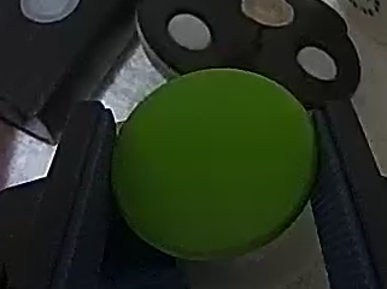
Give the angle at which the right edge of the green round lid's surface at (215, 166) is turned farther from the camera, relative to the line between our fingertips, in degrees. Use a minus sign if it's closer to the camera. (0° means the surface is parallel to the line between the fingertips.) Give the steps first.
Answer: Normal (right, down, forward): (-0.14, -0.34, -0.93)
Line between the fingertips: (1.00, 0.00, -0.01)
Result: -7
